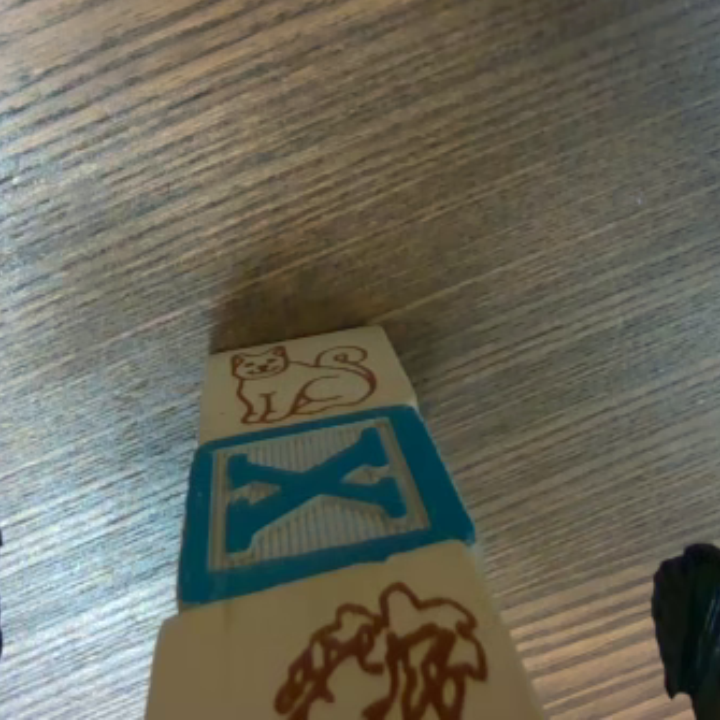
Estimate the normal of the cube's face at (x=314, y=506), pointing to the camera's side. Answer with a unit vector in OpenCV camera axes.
x=-0.16, y=-0.90, z=-0.41
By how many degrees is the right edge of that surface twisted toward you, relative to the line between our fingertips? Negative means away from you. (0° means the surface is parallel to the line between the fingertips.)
10
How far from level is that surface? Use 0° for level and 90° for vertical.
89°
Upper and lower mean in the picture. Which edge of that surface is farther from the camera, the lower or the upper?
Upper
